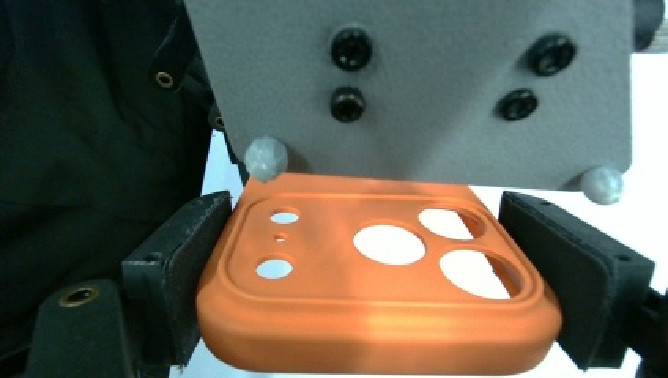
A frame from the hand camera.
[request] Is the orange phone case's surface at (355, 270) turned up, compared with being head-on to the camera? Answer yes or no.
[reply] yes
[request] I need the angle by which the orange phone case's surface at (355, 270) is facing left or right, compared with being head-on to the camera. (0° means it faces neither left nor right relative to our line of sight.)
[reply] 6° right
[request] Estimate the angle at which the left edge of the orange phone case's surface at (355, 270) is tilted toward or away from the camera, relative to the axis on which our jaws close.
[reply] 2° toward the camera
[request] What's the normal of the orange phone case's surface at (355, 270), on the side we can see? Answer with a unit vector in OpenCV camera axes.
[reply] (0.04, -0.81, -0.58)
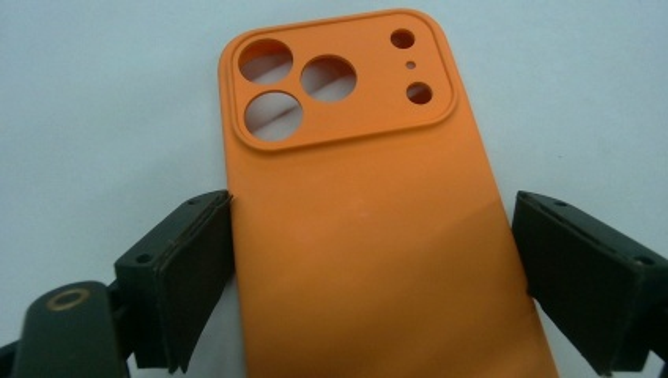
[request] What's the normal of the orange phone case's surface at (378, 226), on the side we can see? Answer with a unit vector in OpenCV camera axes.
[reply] (-0.01, -0.28, -0.96)
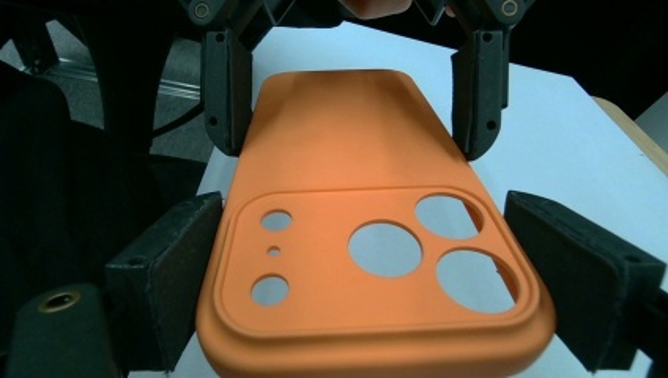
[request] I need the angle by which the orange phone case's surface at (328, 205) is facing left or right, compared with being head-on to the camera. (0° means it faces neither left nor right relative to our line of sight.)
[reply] 0°
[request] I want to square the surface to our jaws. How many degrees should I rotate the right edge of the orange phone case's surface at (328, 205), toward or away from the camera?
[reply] 0°
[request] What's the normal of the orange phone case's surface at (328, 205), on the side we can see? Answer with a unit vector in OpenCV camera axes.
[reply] (0.01, -0.75, -0.66)
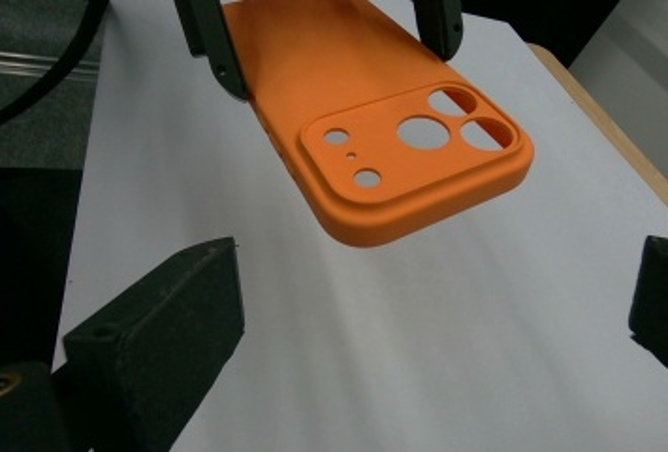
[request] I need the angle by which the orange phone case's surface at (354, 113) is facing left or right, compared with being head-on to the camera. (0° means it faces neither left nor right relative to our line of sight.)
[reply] 2° left
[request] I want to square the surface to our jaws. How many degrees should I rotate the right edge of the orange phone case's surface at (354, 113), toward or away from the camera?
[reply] turn it 2° toward the camera
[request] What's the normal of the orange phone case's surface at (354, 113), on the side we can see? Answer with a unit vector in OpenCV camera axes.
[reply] (-0.07, -0.64, -0.76)
